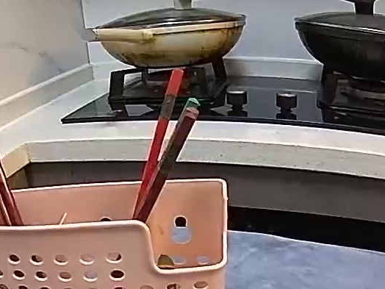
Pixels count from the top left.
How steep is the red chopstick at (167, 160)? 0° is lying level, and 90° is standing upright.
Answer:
62 degrees
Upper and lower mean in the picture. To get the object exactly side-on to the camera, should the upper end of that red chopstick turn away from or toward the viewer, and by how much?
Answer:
turn it 32 degrees away from the viewer
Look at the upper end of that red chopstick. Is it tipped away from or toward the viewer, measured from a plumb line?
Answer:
toward the viewer
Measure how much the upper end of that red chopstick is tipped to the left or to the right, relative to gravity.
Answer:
25 degrees to the right
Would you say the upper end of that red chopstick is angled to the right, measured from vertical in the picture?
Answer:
yes
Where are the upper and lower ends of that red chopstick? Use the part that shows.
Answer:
(197, 100) and (139, 221)
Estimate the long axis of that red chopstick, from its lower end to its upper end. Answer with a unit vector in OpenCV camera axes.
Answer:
[0.39, -0.79, -0.47]
